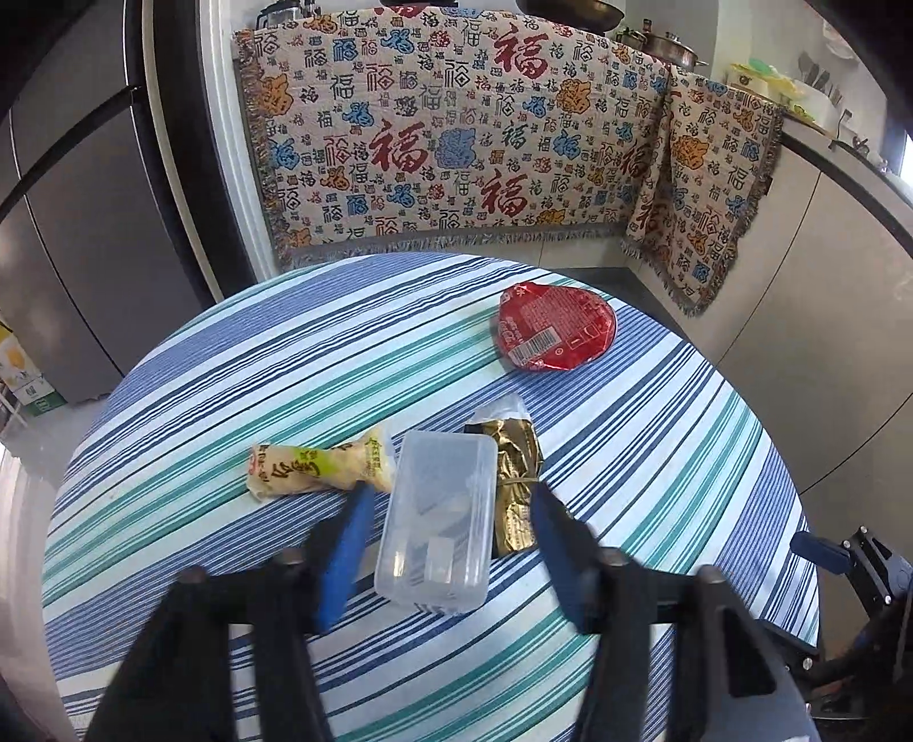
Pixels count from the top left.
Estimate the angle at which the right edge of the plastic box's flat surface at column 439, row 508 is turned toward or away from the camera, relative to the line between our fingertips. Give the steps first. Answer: Normal (right, down, forward): x=0.04, y=-0.65, z=-0.76
Line between the fingertips: x=1.00, y=0.01, z=0.03
Result: 1° away from the camera
